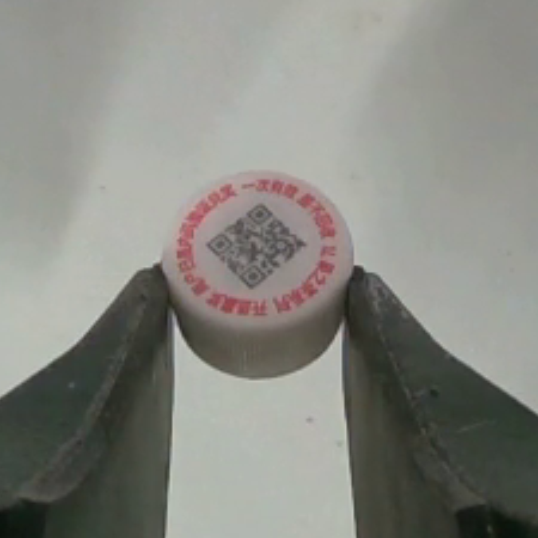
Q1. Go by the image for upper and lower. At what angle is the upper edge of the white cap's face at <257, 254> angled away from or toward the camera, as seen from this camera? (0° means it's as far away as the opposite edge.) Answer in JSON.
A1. {"direction": "away", "degrees": 33}

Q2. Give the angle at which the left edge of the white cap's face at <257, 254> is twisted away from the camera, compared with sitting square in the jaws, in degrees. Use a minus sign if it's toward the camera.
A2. -1

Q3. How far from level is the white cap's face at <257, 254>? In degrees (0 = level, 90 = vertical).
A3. 52 deg

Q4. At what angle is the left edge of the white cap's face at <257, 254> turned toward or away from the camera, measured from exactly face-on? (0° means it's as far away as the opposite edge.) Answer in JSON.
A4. {"direction": "away", "degrees": 1}

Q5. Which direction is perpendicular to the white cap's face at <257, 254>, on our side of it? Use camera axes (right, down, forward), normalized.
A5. (0.00, -0.53, -0.85)

